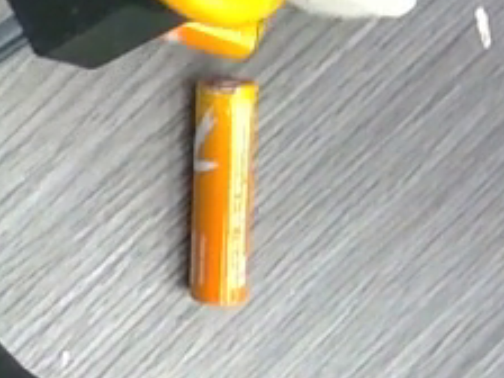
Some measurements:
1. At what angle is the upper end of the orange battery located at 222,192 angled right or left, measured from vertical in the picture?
4 degrees right
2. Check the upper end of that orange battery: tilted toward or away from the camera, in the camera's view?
Toward the camera
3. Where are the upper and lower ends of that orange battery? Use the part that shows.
229,79 and 214,303
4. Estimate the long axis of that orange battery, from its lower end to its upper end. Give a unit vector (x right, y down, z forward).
(0.07, -0.97, -0.24)
